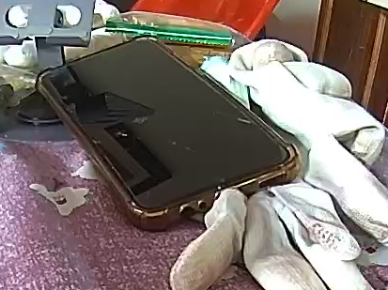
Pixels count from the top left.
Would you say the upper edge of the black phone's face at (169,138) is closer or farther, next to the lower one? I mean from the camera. Farther
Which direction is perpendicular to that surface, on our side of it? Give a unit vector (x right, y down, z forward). x=-0.14, y=-0.80, z=-0.58
